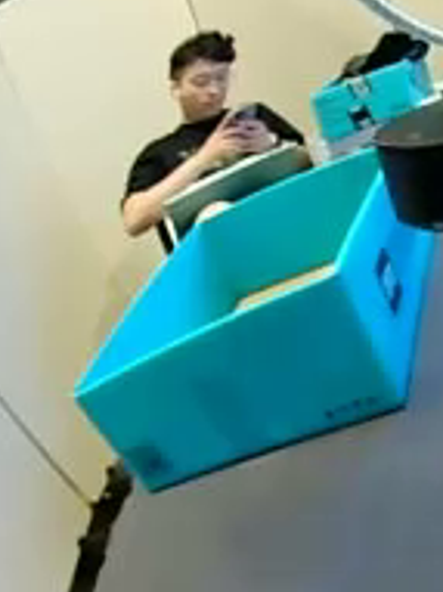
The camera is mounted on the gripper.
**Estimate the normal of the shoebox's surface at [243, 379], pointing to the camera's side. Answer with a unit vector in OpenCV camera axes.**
[-0.29, 0.51, -0.81]

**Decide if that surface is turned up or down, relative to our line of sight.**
Down

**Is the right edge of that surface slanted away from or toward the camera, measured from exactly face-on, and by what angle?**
18 deg toward

